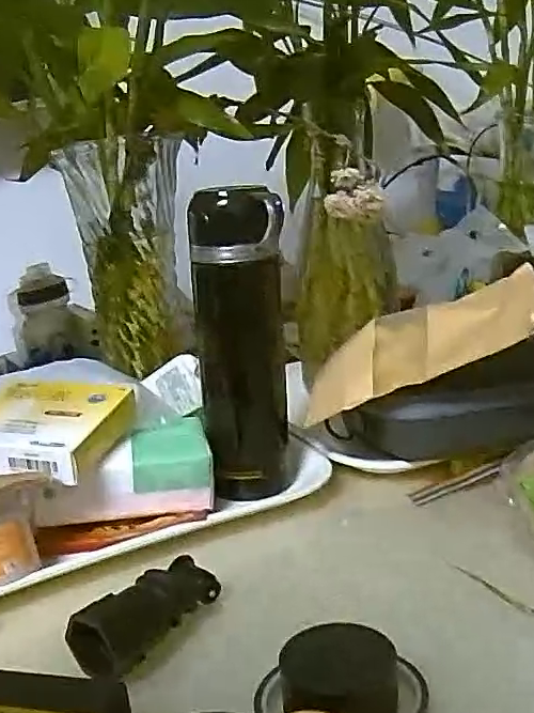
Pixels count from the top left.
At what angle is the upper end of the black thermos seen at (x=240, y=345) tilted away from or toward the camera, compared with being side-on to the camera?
14° toward
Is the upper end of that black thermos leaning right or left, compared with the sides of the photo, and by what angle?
5° left
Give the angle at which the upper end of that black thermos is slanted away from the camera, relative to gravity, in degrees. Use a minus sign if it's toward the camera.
1
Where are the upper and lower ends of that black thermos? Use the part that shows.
(x=226, y=186) and (x=256, y=505)
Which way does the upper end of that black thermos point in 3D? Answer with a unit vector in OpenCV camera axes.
(-0.08, -0.96, -0.25)
